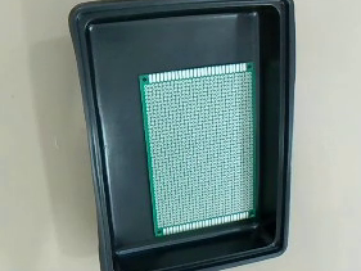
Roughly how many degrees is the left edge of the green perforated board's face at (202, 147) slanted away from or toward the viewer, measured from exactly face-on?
20 degrees toward the viewer
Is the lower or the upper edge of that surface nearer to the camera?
the upper edge
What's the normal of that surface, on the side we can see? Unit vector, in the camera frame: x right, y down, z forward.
[0.29, 0.30, -0.91]
